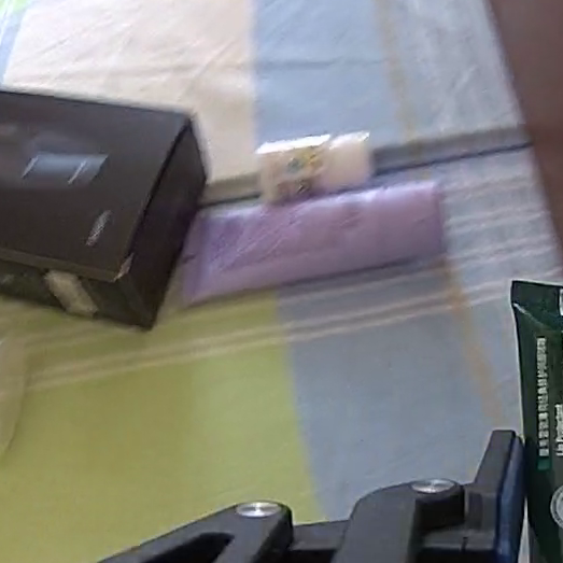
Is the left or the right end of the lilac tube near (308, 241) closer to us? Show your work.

Ends: left (174, 263); right (444, 219)
Axis, right to left (right, down, forward): [-0.93, 0.14, 0.35]
Result: right

